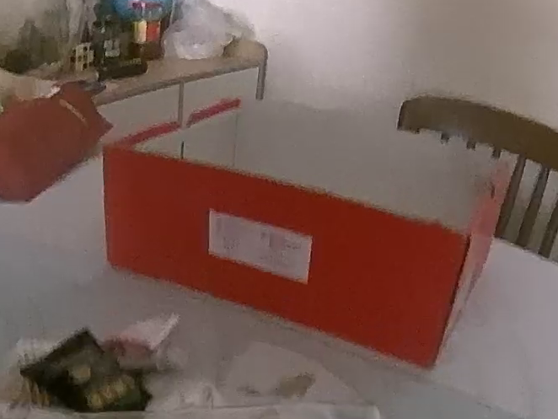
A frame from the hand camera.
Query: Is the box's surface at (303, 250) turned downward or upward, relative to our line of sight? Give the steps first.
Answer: Normal (right, down, forward): x=-0.45, y=0.36, z=-0.82
Result: down
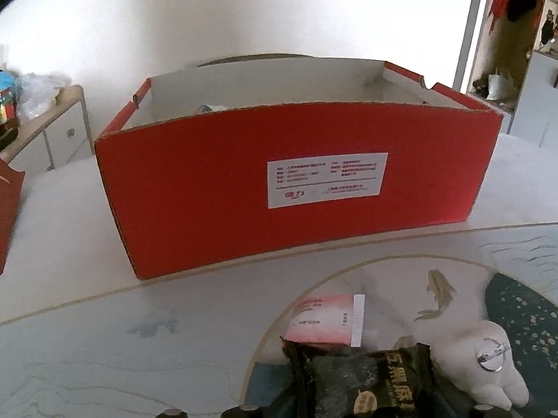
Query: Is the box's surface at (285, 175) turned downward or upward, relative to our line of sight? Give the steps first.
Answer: Normal (right, down, forward): x=0.21, y=0.56, z=-0.80
Result: down
